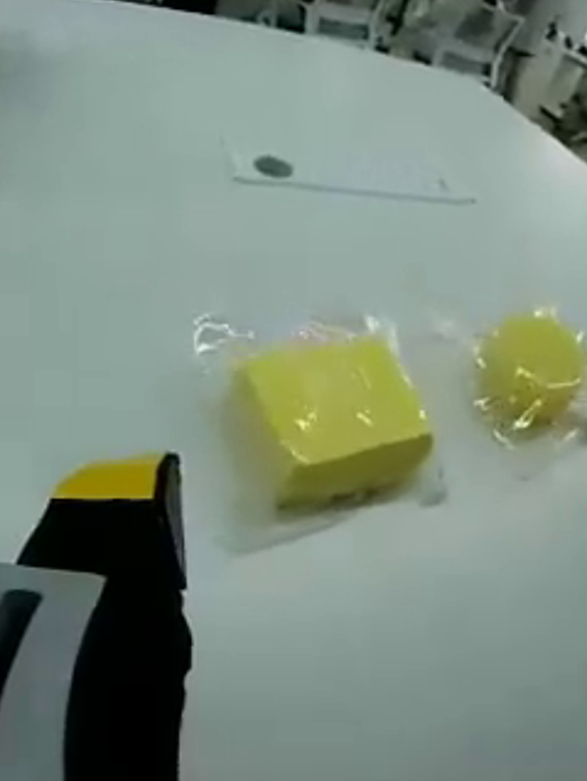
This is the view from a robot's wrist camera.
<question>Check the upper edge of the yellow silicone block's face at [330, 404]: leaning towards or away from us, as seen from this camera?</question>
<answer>away</answer>
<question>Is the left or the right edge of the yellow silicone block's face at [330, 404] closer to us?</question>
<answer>left</answer>
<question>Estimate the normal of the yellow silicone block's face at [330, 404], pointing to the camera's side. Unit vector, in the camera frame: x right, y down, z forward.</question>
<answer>x=0.22, y=-0.61, z=-0.76</answer>
